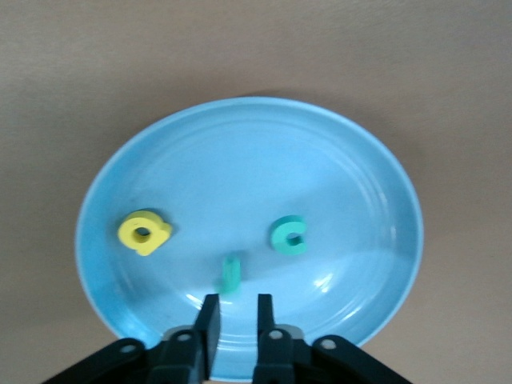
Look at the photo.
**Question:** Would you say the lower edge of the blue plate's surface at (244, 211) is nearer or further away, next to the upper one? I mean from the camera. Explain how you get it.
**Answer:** Normal (right, down, forward): x=0.06, y=0.42, z=-0.91
Result: further away

